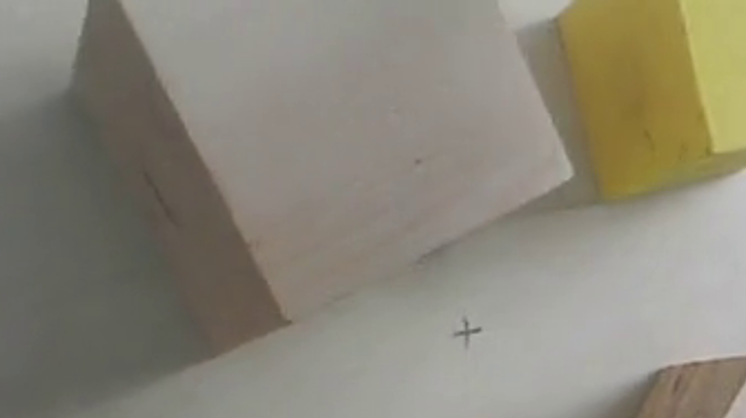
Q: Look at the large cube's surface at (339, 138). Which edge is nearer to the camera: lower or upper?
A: Lower
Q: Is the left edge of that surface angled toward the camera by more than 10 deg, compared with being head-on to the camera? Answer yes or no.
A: Yes
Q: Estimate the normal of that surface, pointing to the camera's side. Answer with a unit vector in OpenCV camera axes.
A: [0.33, -0.20, -0.92]
